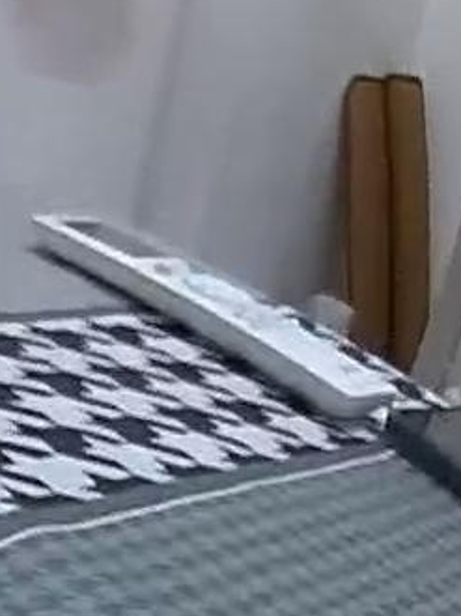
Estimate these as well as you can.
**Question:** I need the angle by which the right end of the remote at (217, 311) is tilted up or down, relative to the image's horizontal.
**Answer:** down by 30°

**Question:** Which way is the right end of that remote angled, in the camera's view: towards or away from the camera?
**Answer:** towards

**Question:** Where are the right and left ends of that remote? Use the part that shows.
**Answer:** (391, 417) and (36, 216)

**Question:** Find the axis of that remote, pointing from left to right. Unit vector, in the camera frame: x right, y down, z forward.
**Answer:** (0.78, 0.40, -0.48)

